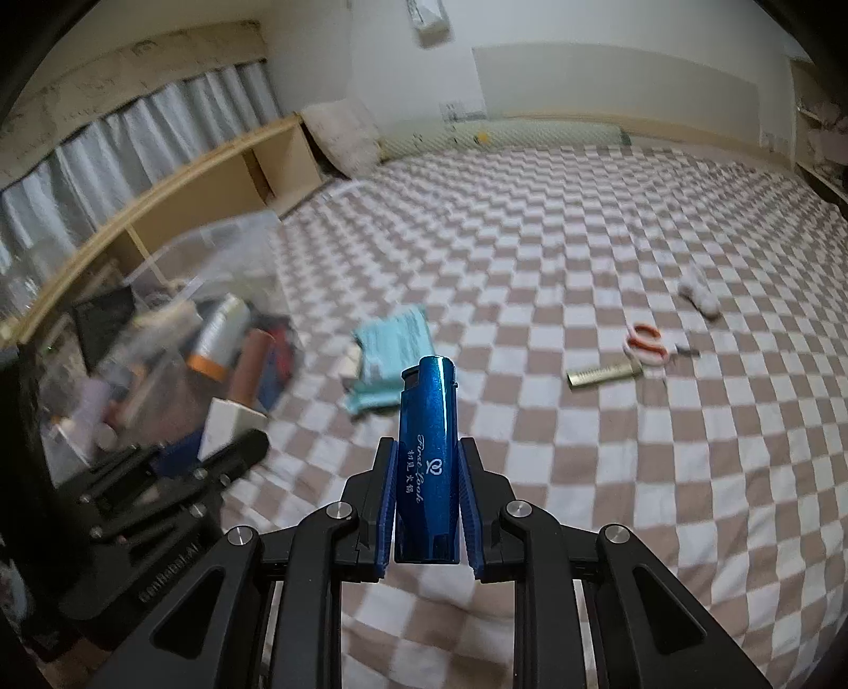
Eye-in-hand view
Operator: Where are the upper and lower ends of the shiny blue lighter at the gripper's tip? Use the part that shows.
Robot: <433, 355> and <426, 564>
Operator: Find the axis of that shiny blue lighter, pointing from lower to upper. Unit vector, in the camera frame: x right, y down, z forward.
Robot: x=0.04, y=-0.83, z=0.56
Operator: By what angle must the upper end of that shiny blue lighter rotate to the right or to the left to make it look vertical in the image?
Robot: Turn it 2° to the left
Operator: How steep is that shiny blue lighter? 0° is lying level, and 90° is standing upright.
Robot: 11°
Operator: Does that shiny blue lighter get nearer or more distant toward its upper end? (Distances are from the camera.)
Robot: More distant
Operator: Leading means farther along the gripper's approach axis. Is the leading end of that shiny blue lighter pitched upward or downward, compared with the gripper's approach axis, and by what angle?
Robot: 44° upward
